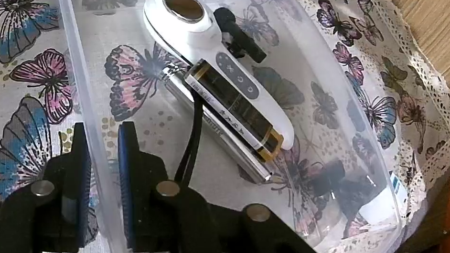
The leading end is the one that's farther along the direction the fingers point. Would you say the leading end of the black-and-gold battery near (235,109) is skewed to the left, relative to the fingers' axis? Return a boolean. True
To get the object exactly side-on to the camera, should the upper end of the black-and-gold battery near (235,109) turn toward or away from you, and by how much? Turn it away from me by 4 deg
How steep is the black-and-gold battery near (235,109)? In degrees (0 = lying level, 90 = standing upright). 1 deg
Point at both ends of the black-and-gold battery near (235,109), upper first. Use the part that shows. (191,65) and (277,153)
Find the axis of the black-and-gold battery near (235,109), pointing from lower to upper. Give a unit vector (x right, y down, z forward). (-0.70, -0.71, -0.07)
